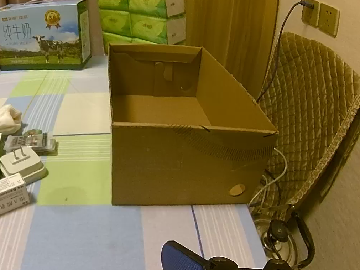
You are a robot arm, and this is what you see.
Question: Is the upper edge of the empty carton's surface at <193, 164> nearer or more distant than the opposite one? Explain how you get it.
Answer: Normal (right, down, forward): x=0.21, y=0.56, z=-0.80
Result: Nearer

